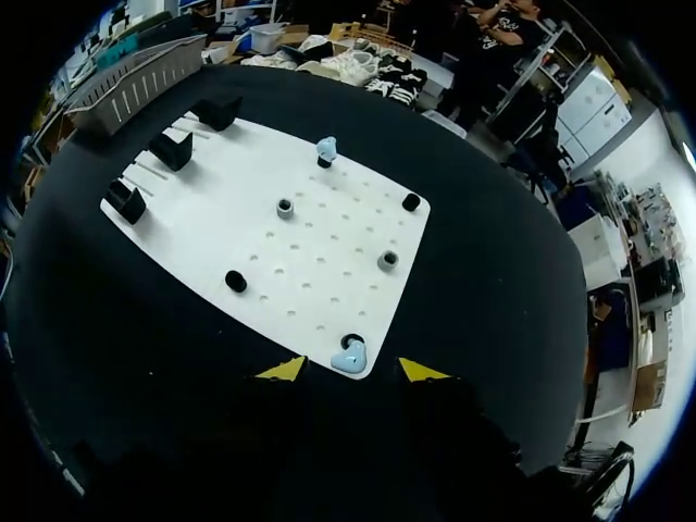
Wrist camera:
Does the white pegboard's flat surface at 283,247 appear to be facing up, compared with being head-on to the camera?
Yes
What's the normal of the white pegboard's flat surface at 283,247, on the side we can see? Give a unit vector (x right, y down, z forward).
[0.21, -0.36, -0.91]
